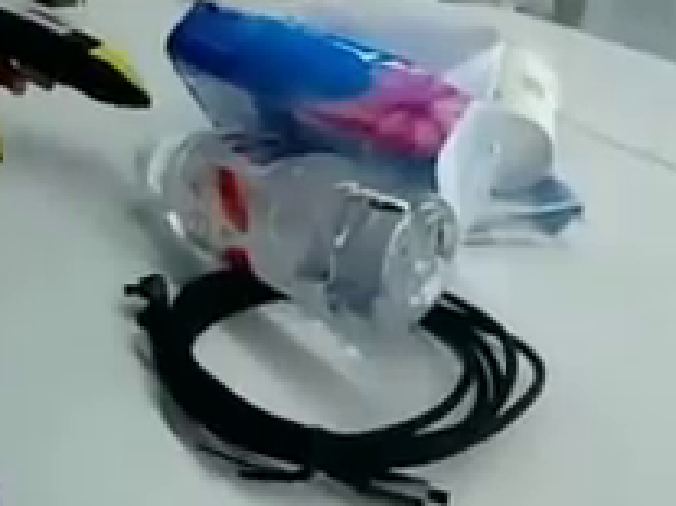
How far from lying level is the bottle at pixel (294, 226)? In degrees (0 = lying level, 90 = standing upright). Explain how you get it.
Ends: left (151, 156); right (440, 295)
Axis, right to left (right, down, forward): [-0.79, -0.38, 0.48]
Up: [0.11, -0.87, -0.48]
Result: 1°
